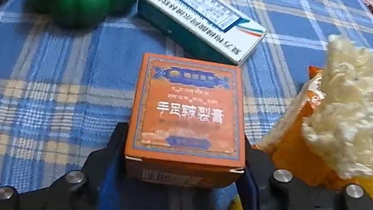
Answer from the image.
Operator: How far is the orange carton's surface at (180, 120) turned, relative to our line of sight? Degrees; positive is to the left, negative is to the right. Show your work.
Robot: Normal (right, down, forward): [0.13, -0.40, -0.91]
Result: -7
